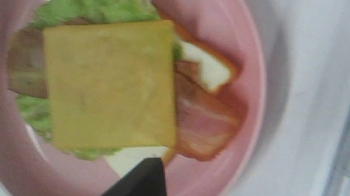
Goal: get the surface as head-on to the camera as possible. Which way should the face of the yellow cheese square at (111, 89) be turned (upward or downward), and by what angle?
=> Turn it up by 11°
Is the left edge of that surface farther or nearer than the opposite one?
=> Farther
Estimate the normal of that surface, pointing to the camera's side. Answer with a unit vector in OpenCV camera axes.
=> x=-0.35, y=0.19, z=-0.92
